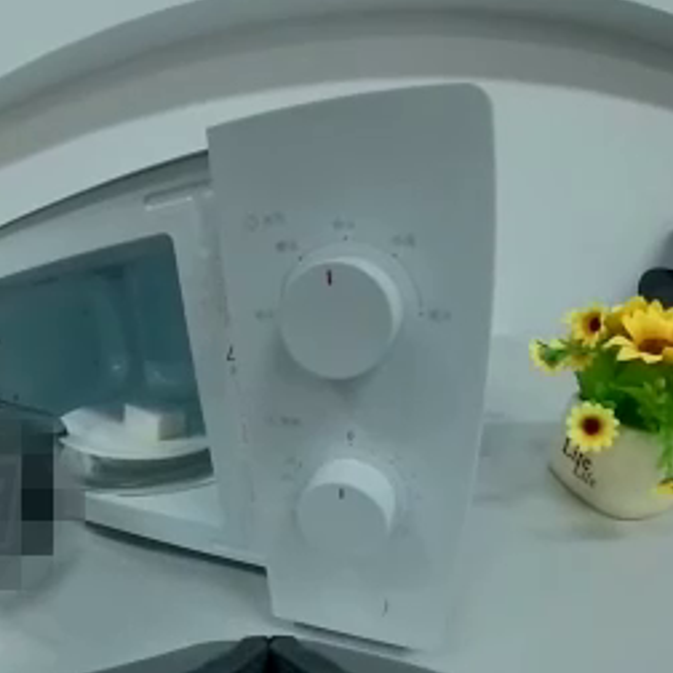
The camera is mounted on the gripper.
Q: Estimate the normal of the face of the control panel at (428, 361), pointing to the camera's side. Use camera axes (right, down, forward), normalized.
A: [-0.27, 0.22, -0.94]
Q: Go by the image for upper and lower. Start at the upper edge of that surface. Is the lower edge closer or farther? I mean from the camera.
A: farther
